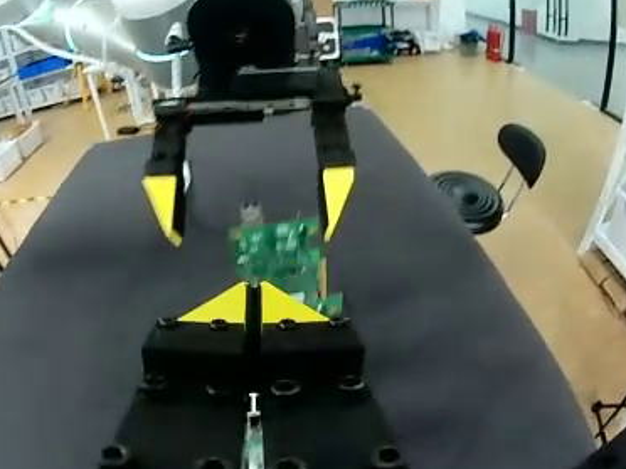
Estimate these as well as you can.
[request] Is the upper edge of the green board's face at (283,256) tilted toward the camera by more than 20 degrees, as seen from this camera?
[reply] yes
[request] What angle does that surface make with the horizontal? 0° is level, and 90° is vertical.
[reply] 89 degrees
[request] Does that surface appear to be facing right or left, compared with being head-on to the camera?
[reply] right
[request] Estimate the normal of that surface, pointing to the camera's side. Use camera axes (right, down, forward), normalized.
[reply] [0.18, 0.62, -0.76]
